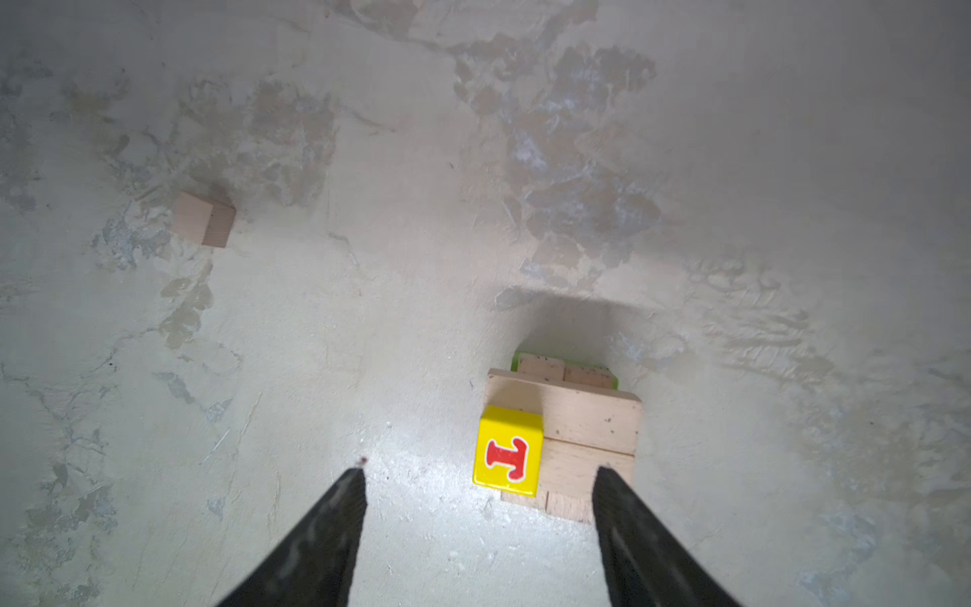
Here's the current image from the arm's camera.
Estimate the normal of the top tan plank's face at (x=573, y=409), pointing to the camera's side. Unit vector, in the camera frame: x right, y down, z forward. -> x=-0.14, y=0.01, z=-0.99
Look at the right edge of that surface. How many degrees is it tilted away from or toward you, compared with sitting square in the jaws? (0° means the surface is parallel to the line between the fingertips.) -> 10 deg toward me
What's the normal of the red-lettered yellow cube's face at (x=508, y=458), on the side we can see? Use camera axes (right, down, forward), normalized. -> x=-0.16, y=0.02, z=-0.99
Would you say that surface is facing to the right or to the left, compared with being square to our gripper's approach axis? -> to the left
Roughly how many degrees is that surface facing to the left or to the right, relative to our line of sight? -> 6 deg to the left
